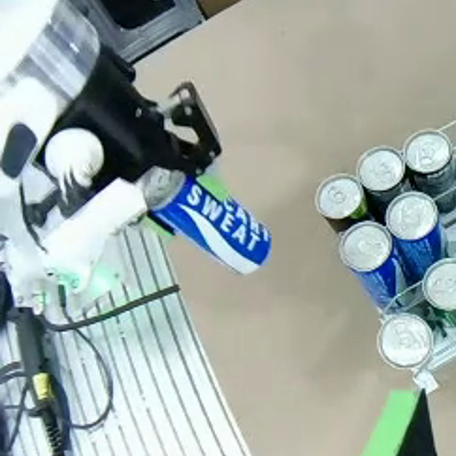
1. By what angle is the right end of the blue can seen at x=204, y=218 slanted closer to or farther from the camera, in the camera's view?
39 degrees farther
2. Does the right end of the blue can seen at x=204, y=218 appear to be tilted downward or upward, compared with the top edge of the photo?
down
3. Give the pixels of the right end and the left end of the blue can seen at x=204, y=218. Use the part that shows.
x=266, y=259 and x=144, y=175
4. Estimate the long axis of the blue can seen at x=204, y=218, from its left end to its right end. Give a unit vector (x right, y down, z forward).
(0.64, 0.41, 0.65)
